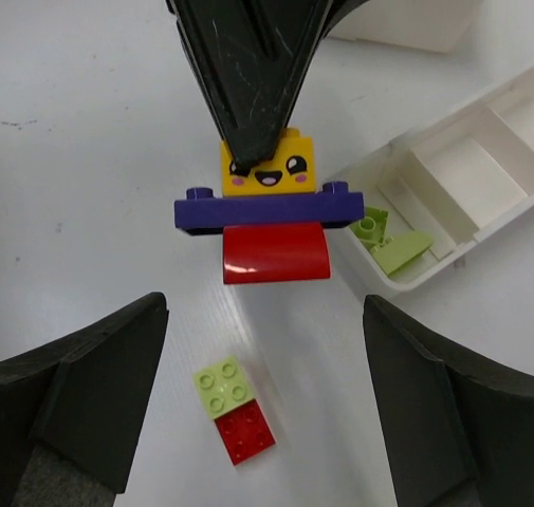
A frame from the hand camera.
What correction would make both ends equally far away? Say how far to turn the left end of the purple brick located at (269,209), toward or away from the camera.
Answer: turn it 6 degrees away from the camera
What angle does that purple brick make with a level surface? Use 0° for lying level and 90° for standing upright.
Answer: 4 degrees
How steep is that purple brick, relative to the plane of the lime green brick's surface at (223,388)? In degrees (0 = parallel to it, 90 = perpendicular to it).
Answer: 2 degrees
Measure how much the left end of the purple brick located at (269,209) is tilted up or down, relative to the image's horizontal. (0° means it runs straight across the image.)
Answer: 3 degrees down
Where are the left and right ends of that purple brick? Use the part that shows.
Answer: (174,215) and (363,204)
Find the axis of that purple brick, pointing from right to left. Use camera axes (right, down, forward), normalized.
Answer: [-0.99, 0.07, -0.09]
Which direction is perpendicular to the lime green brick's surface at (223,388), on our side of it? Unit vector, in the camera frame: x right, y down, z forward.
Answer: [0.03, -0.39, -0.92]
